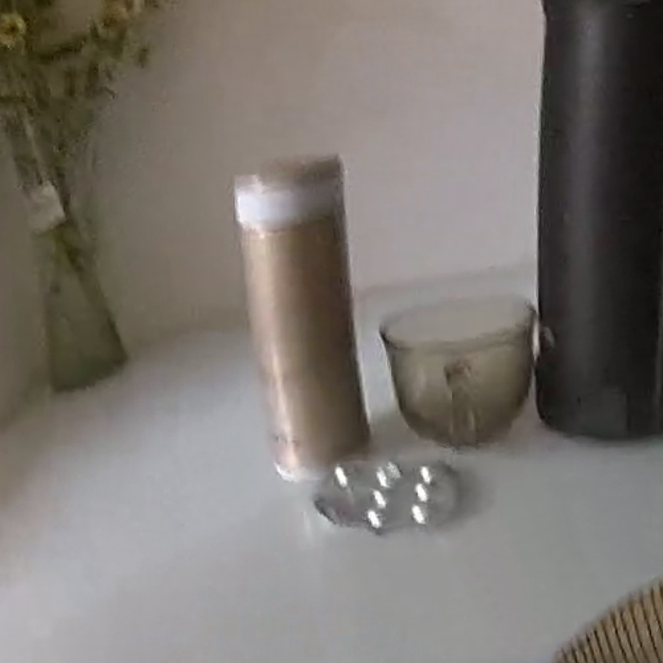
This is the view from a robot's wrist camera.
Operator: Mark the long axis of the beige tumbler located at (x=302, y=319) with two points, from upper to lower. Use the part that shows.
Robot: (x=288, y=162) and (x=328, y=475)
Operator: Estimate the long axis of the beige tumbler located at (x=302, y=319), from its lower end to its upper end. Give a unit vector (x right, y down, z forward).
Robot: x=-0.16, y=-0.94, z=-0.30
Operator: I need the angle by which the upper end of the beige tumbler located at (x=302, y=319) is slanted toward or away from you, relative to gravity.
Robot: 0°.
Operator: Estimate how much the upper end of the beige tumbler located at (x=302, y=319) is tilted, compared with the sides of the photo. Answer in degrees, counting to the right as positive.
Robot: -7
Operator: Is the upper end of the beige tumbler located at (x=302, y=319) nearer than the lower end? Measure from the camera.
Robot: Yes.
